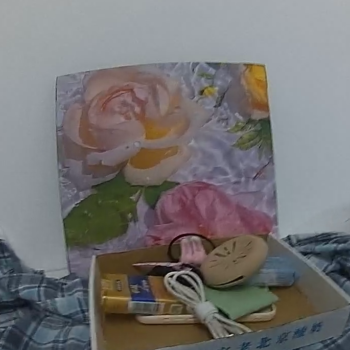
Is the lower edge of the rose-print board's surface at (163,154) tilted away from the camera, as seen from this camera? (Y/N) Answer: N
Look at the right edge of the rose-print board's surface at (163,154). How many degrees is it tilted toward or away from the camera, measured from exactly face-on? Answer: 3 degrees away from the camera
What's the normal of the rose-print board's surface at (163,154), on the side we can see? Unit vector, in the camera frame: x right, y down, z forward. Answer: x=0.08, y=-0.10, z=-0.99
